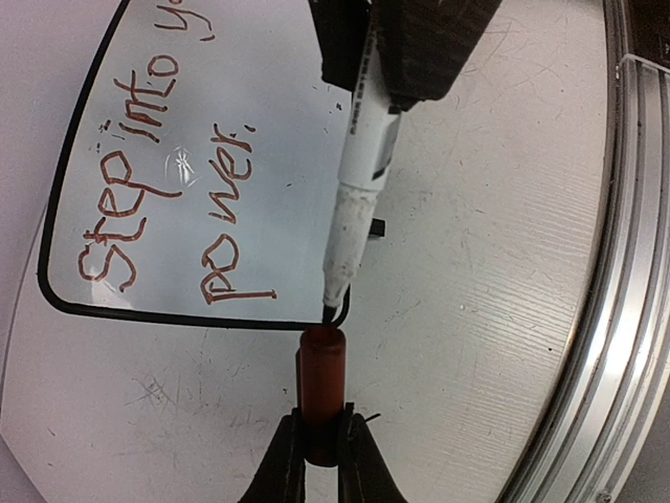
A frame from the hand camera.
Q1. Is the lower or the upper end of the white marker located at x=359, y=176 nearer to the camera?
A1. The upper end

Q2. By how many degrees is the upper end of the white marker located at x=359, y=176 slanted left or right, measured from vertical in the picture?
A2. 10° right

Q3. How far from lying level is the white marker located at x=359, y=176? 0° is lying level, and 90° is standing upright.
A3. 33°

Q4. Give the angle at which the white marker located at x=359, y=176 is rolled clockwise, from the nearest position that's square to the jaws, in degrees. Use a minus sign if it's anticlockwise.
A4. 9

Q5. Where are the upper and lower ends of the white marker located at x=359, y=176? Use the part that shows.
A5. x=384, y=27 and x=331, y=323

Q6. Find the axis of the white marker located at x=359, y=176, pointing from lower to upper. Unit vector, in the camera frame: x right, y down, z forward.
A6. [0.16, -0.89, -0.42]

